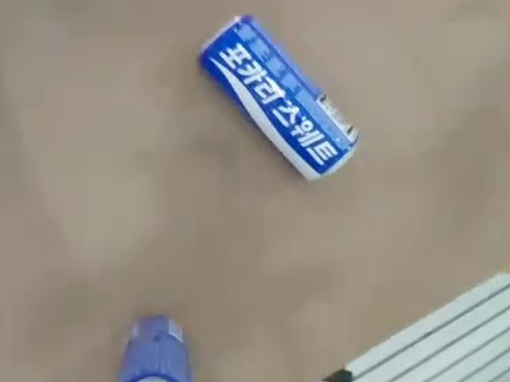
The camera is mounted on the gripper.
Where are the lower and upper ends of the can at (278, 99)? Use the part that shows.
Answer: (338, 168) and (217, 32)
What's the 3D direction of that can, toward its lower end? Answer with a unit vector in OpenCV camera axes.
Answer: (0.69, 0.72, 0.13)
